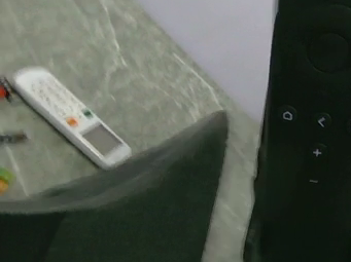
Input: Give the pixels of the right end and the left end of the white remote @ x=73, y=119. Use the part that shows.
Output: x=121, y=163 and x=20, y=70
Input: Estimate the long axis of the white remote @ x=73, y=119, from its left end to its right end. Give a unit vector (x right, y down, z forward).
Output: (0.70, 0.71, 0.00)
